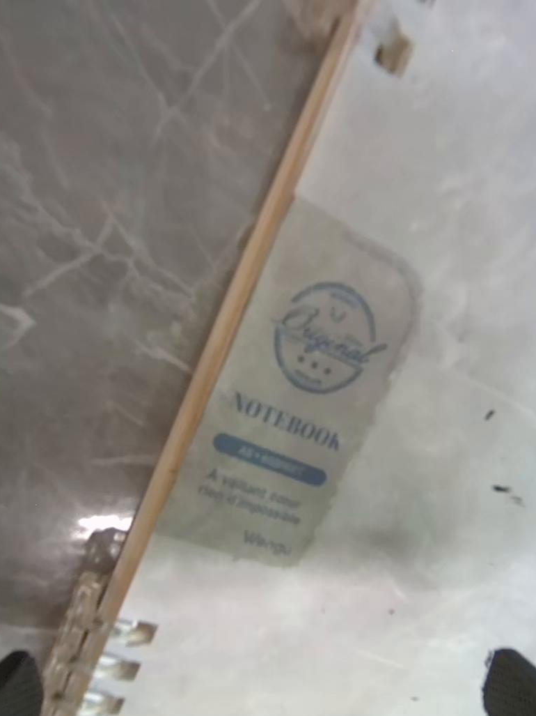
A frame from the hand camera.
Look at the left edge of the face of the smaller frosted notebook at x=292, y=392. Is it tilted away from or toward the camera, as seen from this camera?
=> Toward
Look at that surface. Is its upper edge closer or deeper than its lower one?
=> Closer
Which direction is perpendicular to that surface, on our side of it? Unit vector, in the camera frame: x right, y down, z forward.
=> [0.18, 0.24, -0.95]
